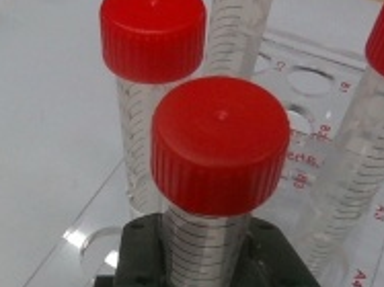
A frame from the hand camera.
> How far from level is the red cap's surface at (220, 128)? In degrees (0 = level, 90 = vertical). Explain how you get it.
Normal (right, down, forward): [0.05, -0.63, -0.77]
Up: [0.07, -0.69, -0.72]
Result: 5°.
